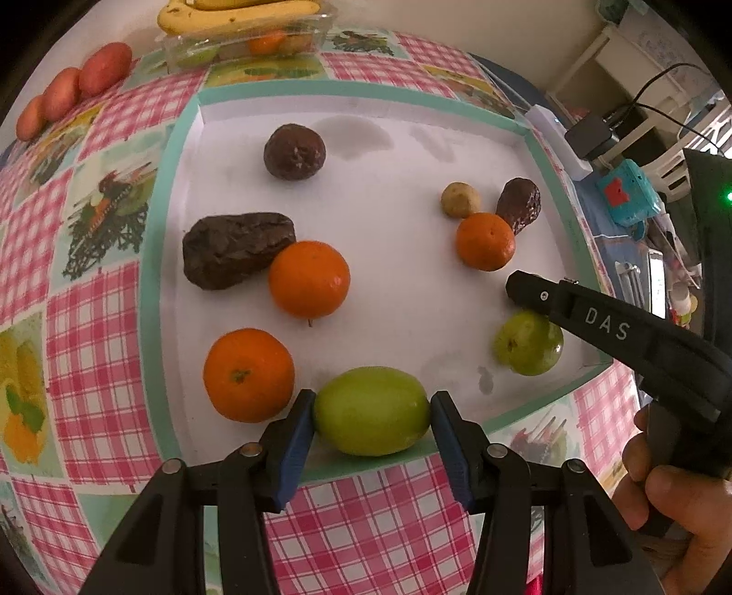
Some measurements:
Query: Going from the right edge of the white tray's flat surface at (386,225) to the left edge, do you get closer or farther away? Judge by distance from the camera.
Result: closer
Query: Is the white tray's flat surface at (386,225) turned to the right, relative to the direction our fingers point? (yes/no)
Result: yes
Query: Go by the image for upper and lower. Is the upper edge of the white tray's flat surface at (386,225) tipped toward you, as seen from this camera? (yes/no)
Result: no
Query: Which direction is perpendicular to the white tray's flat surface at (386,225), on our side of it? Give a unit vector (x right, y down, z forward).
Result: (0.25, -0.27, -0.93)
